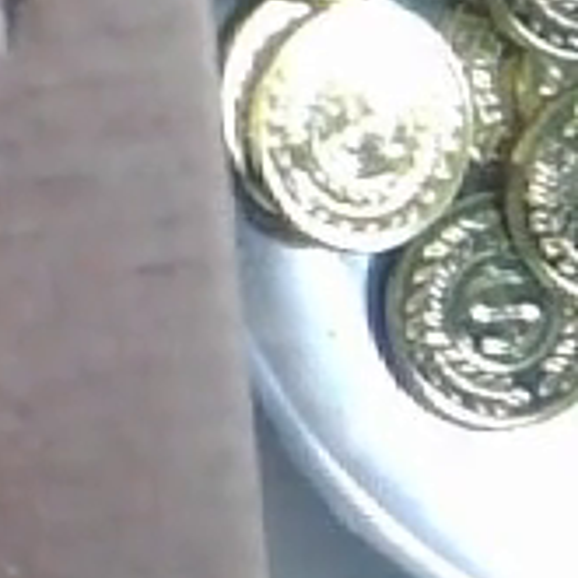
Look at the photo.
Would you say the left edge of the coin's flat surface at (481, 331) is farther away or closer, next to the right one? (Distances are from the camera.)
closer
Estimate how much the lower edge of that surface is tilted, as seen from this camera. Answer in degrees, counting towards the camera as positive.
-13
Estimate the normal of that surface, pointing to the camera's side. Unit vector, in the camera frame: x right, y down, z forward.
[0.50, 0.17, -0.85]
